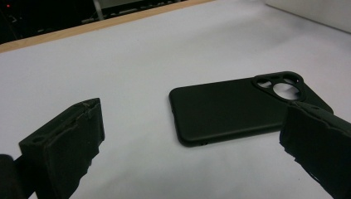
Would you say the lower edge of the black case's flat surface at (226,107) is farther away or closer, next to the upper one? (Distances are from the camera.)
closer
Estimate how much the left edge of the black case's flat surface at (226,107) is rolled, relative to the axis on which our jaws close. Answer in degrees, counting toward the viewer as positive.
-2
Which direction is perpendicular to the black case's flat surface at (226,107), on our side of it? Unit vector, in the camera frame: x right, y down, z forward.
[-0.03, -0.69, -0.73]
